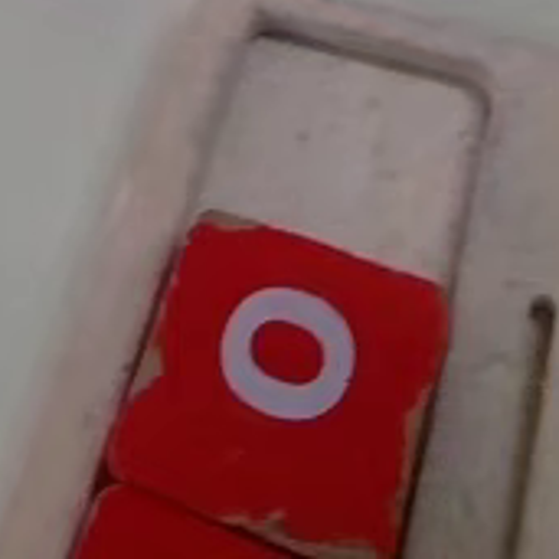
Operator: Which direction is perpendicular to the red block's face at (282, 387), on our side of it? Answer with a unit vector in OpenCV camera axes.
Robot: x=-0.02, y=-0.28, z=-0.96
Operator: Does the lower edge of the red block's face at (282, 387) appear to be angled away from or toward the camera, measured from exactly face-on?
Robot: toward the camera
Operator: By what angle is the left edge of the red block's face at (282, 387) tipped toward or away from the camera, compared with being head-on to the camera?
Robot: 1° away from the camera
